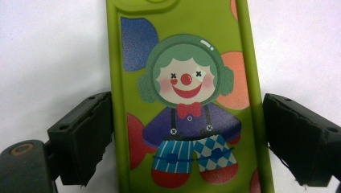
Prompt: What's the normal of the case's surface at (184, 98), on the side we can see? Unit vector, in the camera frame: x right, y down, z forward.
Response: [-0.01, -0.09, -1.00]

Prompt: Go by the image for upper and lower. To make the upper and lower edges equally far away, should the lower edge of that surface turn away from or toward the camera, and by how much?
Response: turn it 5° away from the camera

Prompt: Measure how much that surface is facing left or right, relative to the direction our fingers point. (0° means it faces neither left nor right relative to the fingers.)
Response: 1° left

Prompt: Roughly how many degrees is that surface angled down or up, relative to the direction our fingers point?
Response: 23° up

